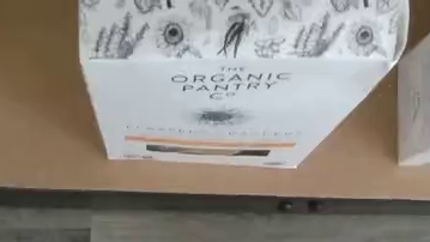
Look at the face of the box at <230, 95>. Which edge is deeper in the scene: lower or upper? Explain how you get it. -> Normal (right, down, forward): (0.00, 0.96, -0.29)
Result: The lower edge
